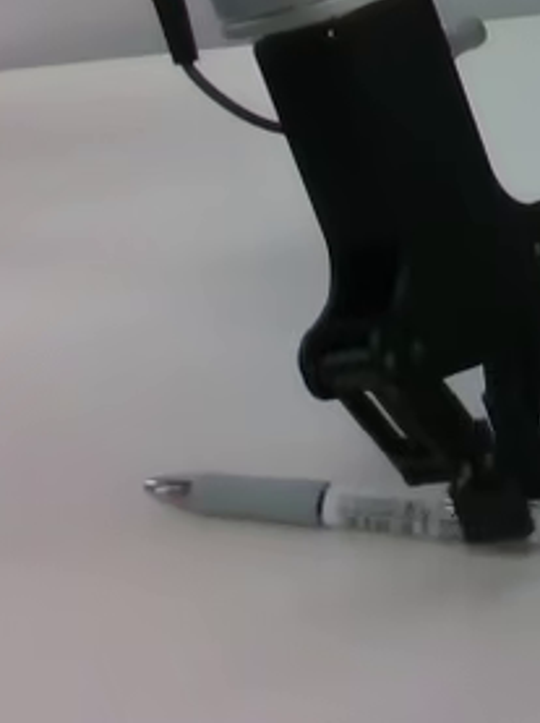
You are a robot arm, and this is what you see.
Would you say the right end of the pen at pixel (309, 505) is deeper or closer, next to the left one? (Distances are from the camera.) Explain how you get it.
Ends: right (466, 521); left (143, 489)
Axis, left to right (right, down, forward): [0.88, 0.10, -0.46]
Result: Closer
